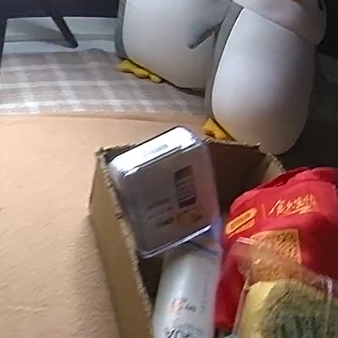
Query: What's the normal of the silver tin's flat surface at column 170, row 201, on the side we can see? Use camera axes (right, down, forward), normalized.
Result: x=0.45, y=0.39, z=-0.81
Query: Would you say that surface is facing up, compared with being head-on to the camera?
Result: no
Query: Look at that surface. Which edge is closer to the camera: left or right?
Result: the left edge
